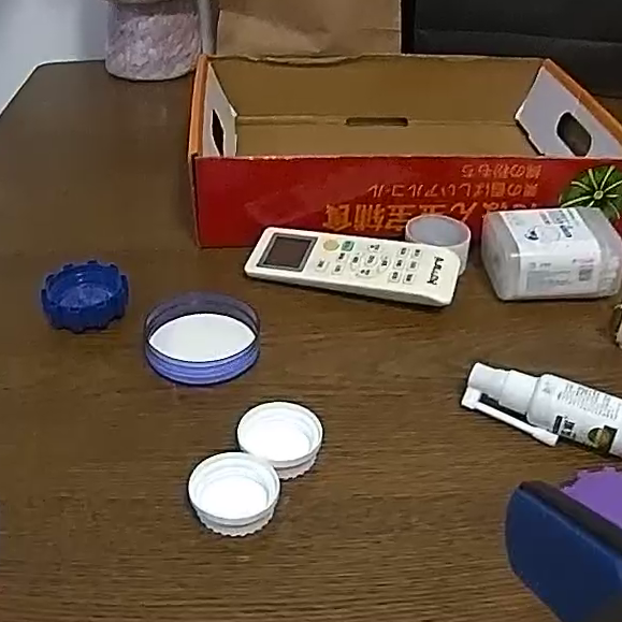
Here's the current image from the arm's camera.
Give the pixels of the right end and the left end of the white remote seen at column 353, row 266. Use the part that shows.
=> column 460, row 281 and column 245, row 251
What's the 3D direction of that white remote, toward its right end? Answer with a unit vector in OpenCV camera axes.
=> [0.94, 0.15, -0.30]
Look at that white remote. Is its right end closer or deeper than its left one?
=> Closer.
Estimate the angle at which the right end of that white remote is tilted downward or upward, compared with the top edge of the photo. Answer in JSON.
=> {"direction": "down", "degrees": 8}
